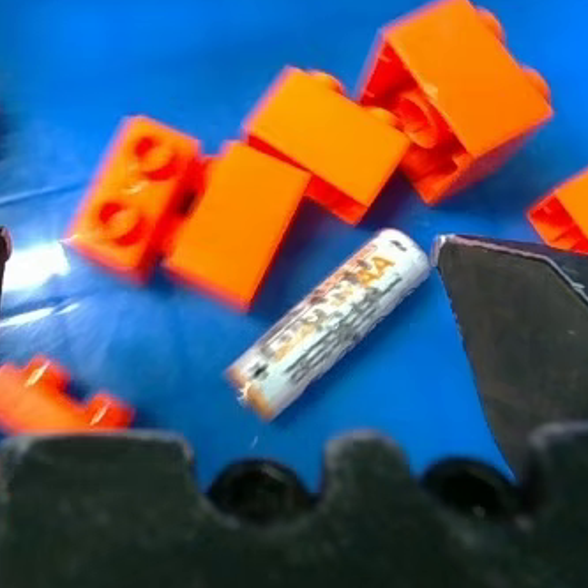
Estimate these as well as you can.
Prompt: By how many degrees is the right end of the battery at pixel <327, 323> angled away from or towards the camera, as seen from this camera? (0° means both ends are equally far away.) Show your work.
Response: Ends: right <414, 243>; left <241, 402>
Axis, left to right (right, down, forward): (0.72, -0.65, 0.25)
Result: Away by 15 degrees

